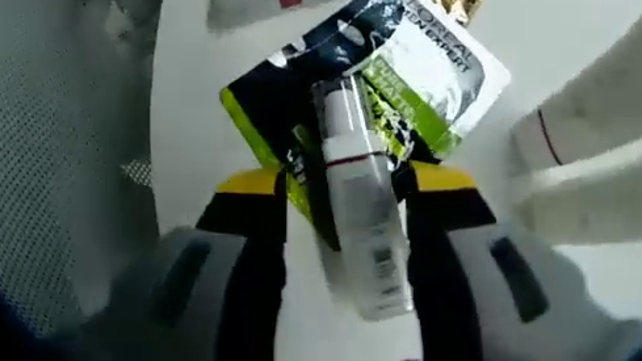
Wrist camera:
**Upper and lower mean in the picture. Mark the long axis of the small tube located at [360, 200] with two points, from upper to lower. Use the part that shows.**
[337, 77] and [384, 318]

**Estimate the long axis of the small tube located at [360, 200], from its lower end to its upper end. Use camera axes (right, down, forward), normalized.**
x=-0.14, y=-0.98, z=0.11

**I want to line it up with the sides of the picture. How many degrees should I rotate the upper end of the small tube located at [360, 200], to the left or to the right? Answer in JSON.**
{"turn": "right", "degrees": 11}

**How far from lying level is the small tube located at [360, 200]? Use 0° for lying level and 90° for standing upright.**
3 deg

